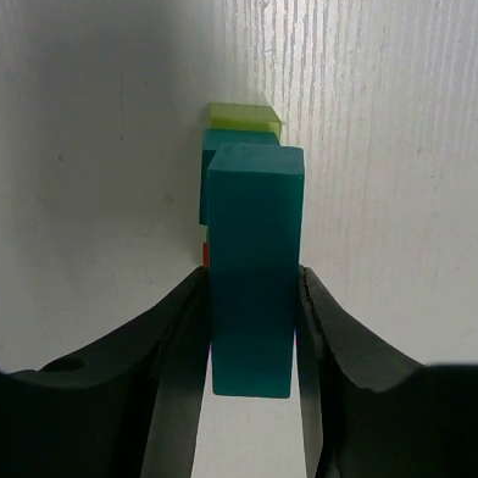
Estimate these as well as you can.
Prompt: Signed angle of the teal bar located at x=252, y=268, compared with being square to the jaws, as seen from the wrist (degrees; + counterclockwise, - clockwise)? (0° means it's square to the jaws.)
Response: -5

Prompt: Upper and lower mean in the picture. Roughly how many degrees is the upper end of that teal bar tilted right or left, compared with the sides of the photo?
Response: 4 degrees right.

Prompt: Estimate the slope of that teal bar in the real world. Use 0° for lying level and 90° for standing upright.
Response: 3 degrees.

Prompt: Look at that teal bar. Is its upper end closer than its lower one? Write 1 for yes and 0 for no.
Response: 1

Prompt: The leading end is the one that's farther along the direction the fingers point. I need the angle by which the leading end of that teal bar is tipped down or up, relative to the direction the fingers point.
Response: 62 degrees up.

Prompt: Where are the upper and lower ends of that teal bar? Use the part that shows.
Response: x=261, y=145 and x=243, y=395

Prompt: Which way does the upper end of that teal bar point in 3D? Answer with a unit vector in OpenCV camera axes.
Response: [0.05, -0.90, -0.42]

